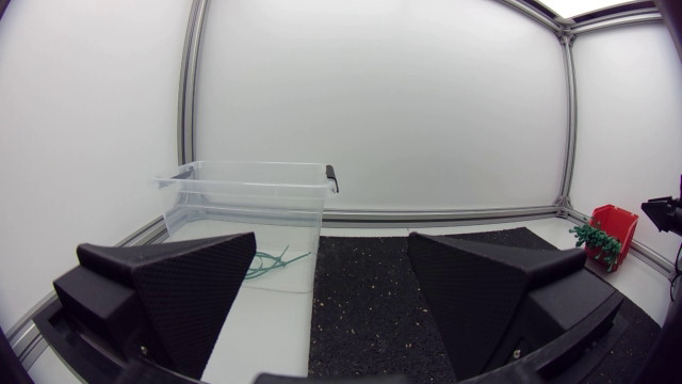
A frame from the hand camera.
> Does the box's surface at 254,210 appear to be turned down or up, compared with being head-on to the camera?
down
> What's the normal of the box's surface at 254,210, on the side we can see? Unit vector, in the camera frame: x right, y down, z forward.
x=0.04, y=0.55, z=-0.83
